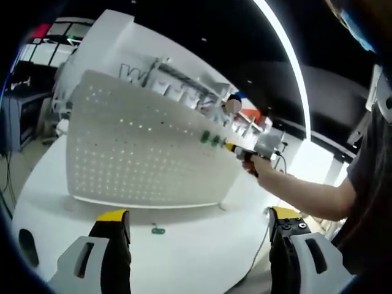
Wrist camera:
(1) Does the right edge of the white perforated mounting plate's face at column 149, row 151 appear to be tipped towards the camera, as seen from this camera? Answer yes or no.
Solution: No.
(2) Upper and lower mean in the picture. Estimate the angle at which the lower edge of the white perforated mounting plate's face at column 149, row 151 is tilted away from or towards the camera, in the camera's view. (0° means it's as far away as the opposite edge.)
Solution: Away by 26°.
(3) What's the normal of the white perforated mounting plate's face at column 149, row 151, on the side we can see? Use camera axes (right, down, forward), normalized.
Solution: x=0.50, y=0.40, z=-0.77
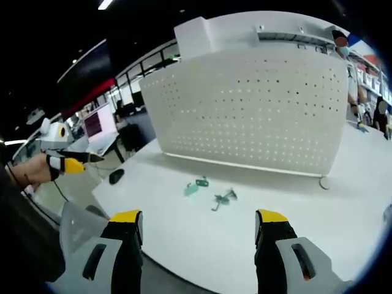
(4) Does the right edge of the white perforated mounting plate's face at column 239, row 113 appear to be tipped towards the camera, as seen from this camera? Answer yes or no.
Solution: Yes.
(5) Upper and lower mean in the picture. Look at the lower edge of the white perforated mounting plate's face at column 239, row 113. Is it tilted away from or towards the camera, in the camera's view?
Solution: Away.
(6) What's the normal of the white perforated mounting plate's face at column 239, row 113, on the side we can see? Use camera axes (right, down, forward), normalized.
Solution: x=-0.49, y=0.52, z=-0.70
